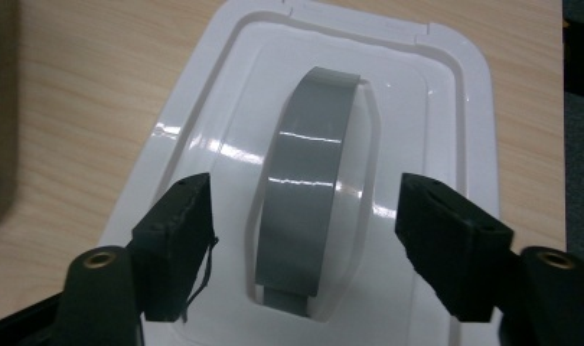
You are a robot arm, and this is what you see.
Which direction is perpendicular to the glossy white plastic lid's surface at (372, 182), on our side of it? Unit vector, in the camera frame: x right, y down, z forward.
x=0.07, y=-0.40, z=-0.91
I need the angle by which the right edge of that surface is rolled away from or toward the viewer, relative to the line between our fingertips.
away by 1 degree
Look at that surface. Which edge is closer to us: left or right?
left
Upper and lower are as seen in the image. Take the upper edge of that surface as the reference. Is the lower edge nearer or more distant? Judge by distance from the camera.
nearer
